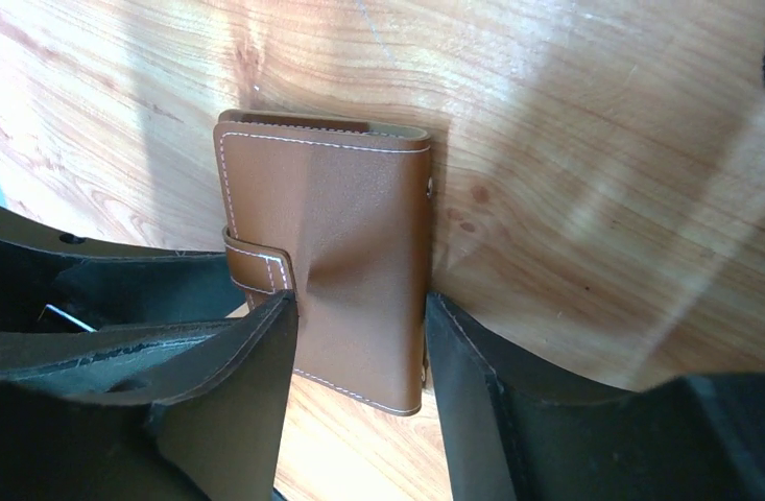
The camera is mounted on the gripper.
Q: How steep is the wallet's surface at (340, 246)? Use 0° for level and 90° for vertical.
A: 10°.
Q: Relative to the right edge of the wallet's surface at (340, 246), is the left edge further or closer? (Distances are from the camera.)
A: Further.
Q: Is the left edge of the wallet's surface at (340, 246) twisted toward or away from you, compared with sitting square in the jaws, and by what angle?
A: Away from me by 26°.
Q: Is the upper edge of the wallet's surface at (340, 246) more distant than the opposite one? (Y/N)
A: N
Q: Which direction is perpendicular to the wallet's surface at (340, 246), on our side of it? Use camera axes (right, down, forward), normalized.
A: (-0.41, 0.45, -0.79)
